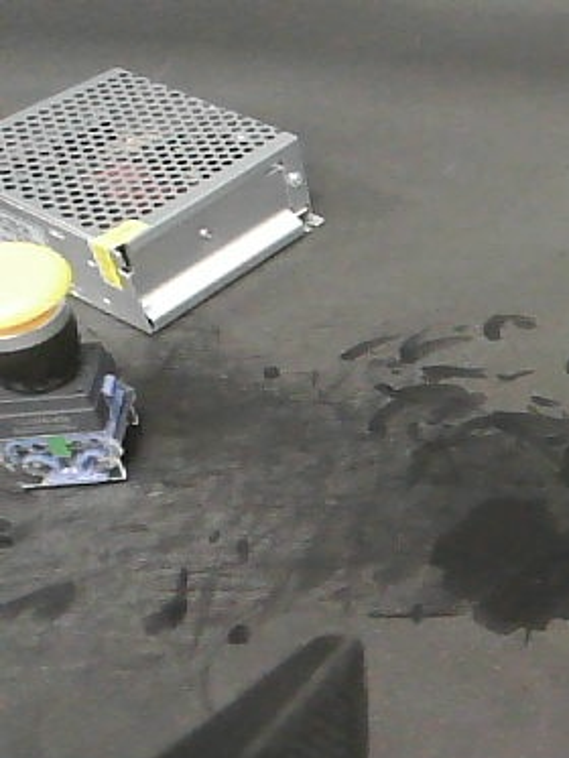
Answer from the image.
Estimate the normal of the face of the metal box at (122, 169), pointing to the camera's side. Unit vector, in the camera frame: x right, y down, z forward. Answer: (-0.17, -0.73, -0.66)
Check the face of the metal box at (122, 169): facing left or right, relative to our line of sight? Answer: Left
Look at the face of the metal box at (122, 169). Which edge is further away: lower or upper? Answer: Upper
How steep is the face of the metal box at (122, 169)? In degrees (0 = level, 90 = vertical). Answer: 1°
